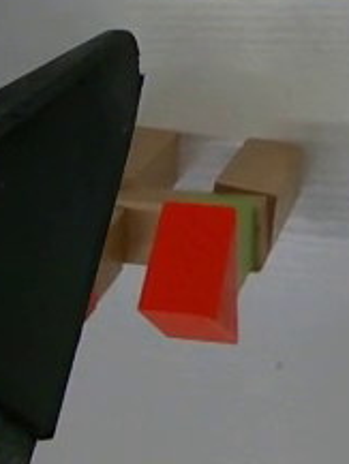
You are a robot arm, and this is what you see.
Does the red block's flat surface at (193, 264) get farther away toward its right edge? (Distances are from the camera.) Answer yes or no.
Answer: no
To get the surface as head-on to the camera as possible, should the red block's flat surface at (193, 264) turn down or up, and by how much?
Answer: turn it down by 17°
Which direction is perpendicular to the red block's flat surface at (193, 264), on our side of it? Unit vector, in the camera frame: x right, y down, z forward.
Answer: [-0.30, -0.31, -0.90]
